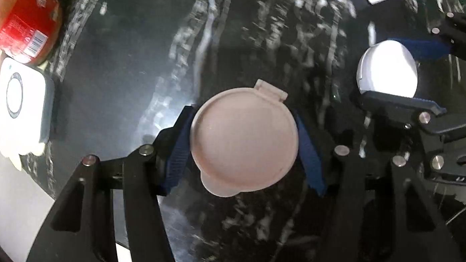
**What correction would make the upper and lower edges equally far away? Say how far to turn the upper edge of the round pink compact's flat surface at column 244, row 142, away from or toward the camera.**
Turn it 4 degrees away from the camera.

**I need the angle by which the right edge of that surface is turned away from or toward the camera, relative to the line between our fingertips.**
2 degrees away from the camera.

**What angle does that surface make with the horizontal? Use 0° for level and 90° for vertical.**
5 degrees.

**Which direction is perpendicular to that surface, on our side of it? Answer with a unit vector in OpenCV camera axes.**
x=-0.02, y=0.01, z=-1.00

